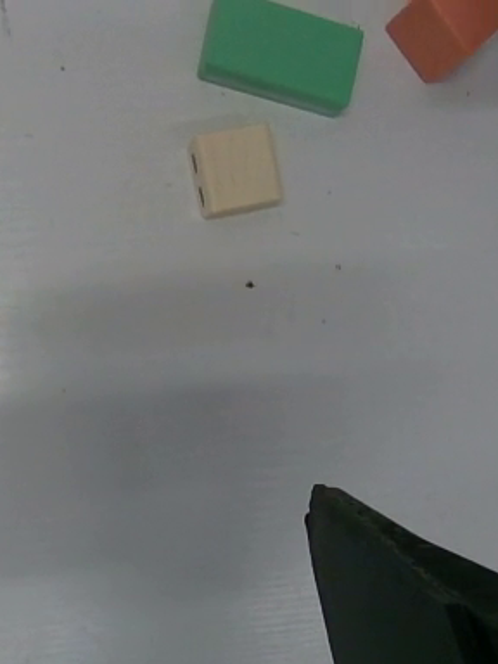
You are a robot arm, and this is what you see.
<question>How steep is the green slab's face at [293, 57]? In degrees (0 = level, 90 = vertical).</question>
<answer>2°</answer>
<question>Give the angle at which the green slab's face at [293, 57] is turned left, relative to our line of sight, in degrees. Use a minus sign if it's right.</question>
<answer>-22</answer>
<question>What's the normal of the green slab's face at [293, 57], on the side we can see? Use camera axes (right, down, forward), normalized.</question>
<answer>x=0.31, y=0.01, z=-0.95</answer>
